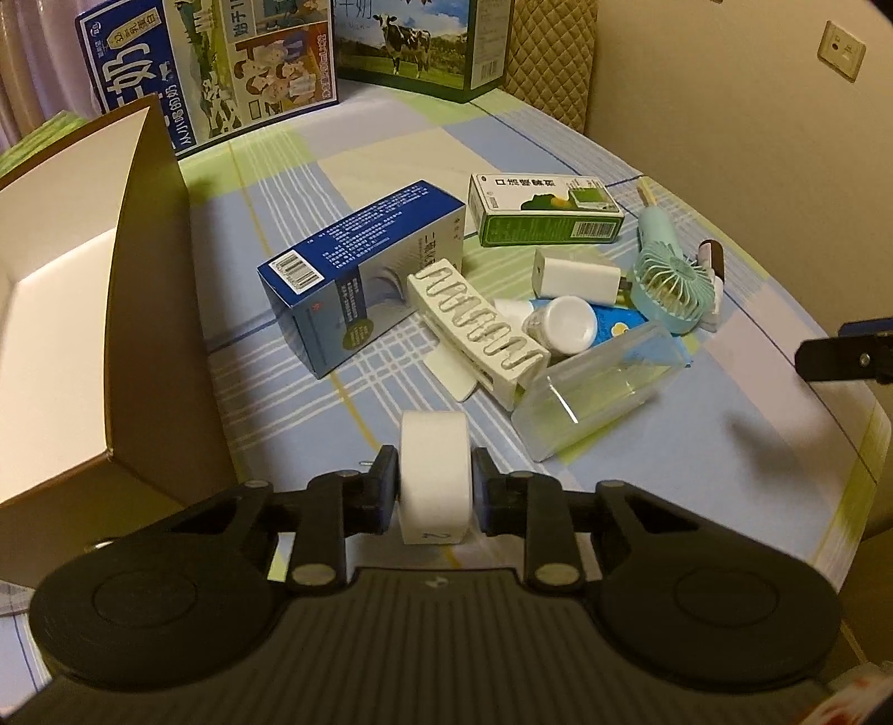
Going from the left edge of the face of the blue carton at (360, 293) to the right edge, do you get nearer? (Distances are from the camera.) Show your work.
Normal (right, down, forward): x=0.70, y=0.59, z=-0.40
Result: No
